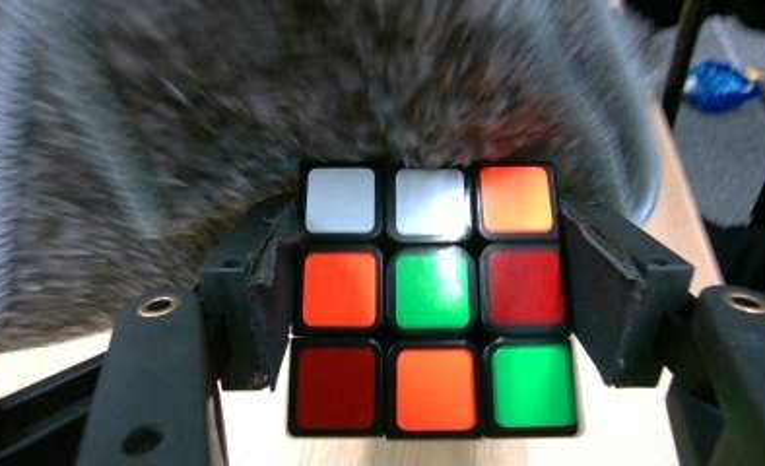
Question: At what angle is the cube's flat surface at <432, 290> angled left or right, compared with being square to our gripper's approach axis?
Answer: 1° left

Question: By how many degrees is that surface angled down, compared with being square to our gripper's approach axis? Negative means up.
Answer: -31

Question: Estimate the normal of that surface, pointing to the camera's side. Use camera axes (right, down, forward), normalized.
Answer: [-0.05, -0.22, -0.97]

